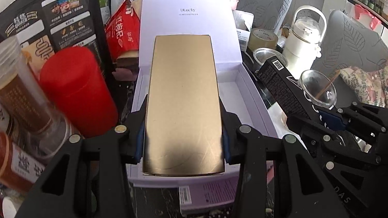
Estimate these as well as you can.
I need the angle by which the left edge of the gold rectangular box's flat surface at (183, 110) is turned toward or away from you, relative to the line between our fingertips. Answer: Away from me by 2 degrees.
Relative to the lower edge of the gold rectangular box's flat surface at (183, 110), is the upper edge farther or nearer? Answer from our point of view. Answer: Farther.
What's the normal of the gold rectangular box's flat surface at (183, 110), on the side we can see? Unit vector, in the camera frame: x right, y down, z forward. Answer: (0.05, -0.28, -0.96)
